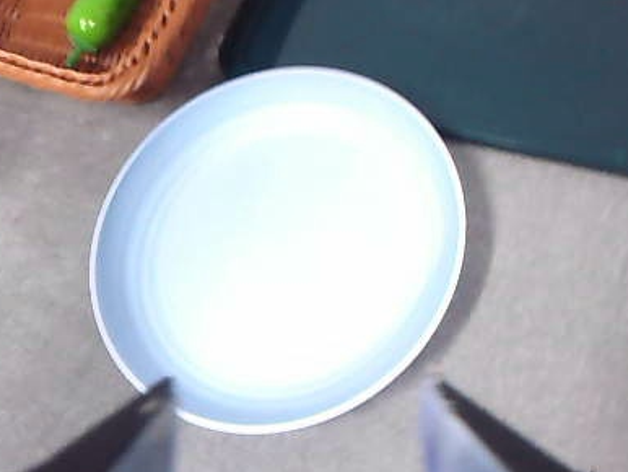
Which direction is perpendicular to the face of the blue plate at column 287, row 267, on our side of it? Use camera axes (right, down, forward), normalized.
(-0.25, -0.38, -0.89)
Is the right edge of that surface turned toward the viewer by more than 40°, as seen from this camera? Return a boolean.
false
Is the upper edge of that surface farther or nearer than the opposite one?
farther
